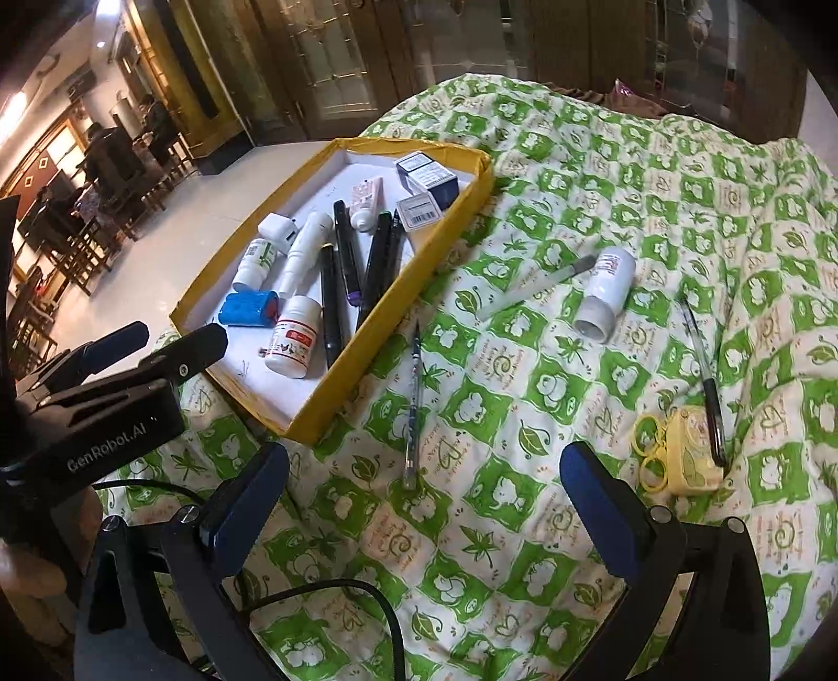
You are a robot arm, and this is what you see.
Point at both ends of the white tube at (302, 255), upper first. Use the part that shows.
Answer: (325, 213) and (281, 297)
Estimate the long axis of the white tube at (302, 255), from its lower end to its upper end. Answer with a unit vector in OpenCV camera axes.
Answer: (0.29, -0.91, 0.30)
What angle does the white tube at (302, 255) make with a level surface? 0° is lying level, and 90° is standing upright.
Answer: 8 degrees
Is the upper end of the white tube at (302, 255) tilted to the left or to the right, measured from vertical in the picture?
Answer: right
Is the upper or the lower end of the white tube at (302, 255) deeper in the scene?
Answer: upper
